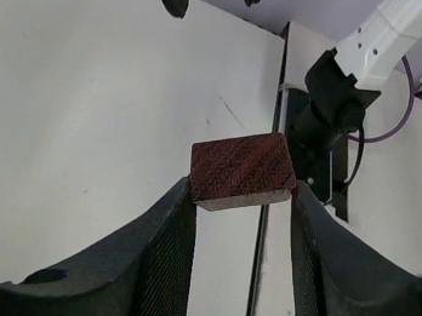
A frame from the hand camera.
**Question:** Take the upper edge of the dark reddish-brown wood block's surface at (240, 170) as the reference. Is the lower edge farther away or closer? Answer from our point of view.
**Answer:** closer

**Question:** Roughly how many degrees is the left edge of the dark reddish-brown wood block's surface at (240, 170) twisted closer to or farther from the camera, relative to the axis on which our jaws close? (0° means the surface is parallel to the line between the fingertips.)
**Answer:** farther from the camera by 6°

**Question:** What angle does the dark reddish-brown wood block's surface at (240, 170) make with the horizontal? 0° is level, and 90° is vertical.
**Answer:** 34°

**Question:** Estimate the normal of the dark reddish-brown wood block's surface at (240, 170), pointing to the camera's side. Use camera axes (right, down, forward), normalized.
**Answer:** x=-0.16, y=-0.80, z=-0.58

